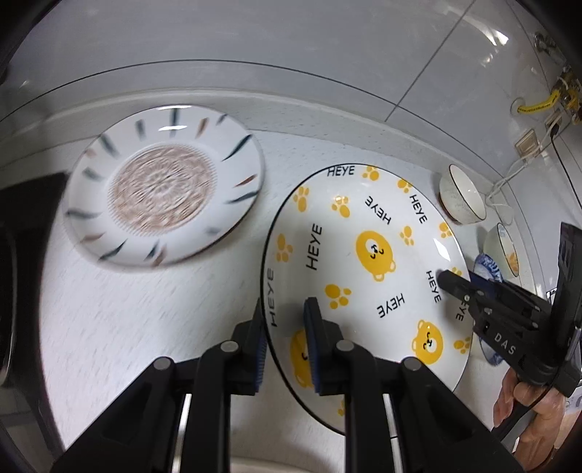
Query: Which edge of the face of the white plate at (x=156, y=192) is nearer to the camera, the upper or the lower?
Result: The lower edge.
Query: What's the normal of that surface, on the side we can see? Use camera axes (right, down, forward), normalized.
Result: (0.30, -0.42, -0.85)
